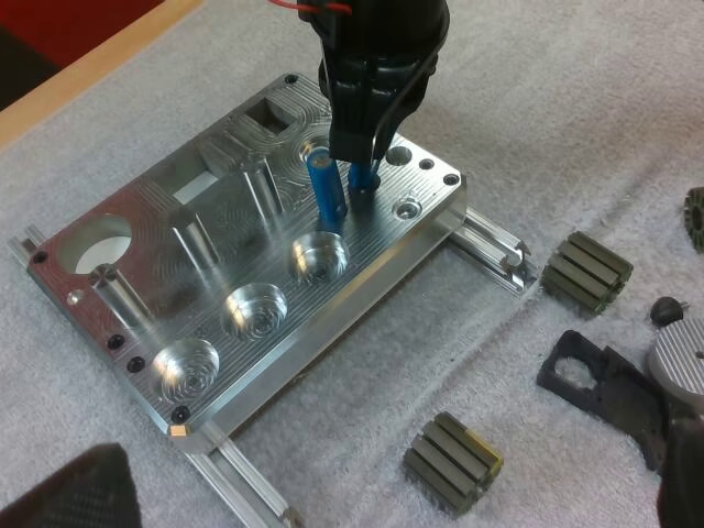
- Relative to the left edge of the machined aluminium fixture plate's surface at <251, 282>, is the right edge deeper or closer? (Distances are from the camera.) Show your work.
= Normal (right, down, forward): [-0.14, -0.54, -0.83]
Result: Closer
